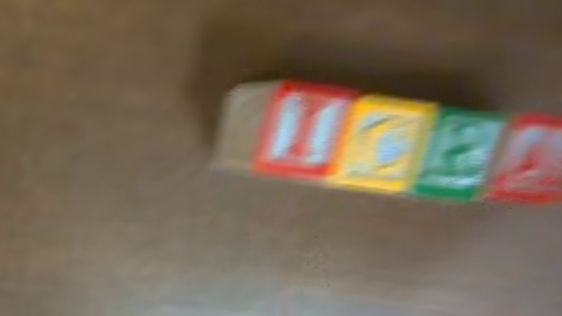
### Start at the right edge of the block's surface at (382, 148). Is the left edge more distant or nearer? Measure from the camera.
nearer

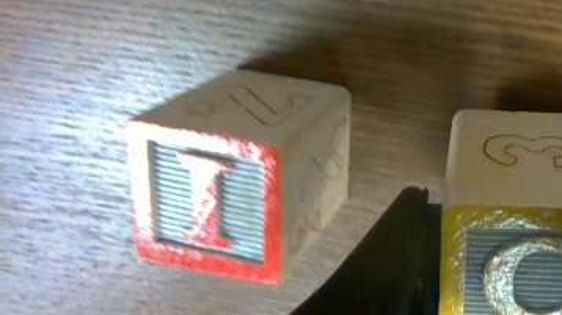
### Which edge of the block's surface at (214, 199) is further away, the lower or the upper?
lower

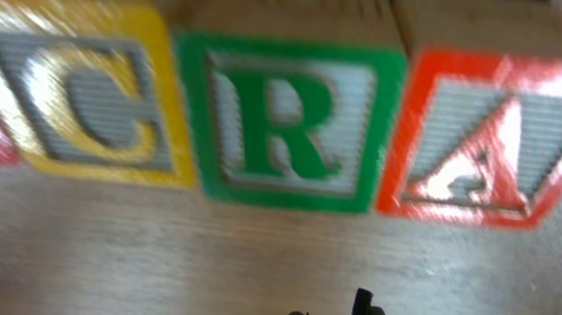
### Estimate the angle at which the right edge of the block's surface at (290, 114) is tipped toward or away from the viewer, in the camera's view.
toward by 8°

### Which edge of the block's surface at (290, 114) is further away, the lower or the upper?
lower

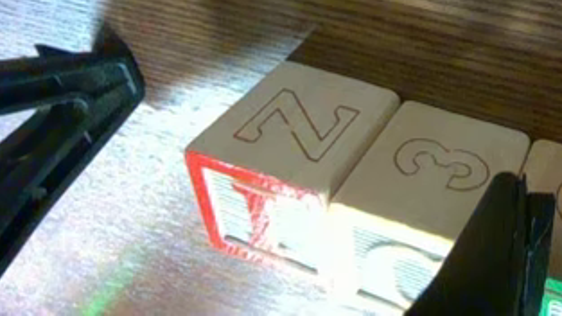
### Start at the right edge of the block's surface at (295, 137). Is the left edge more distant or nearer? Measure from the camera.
more distant

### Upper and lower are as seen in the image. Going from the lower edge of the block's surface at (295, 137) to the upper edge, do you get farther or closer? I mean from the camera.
farther

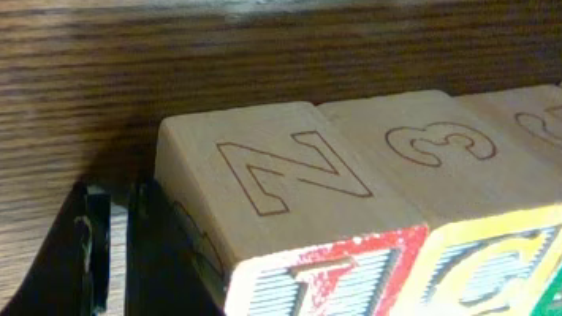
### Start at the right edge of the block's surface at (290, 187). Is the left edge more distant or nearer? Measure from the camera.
nearer

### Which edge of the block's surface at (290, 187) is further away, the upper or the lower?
upper

